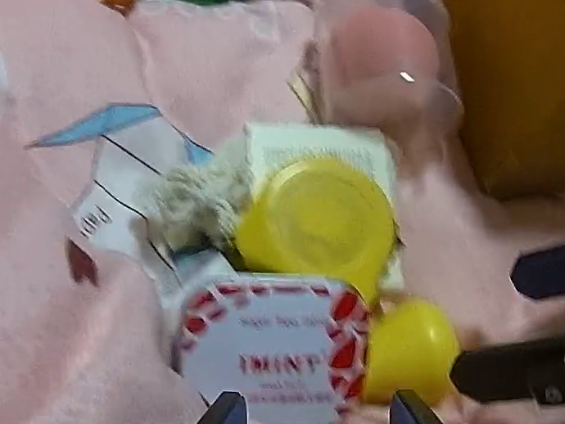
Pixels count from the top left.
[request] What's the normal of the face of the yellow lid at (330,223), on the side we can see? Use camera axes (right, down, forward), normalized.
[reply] (0.22, -0.25, -0.94)
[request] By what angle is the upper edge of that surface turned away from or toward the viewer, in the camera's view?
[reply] 14° away from the viewer.
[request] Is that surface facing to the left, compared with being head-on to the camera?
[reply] No.
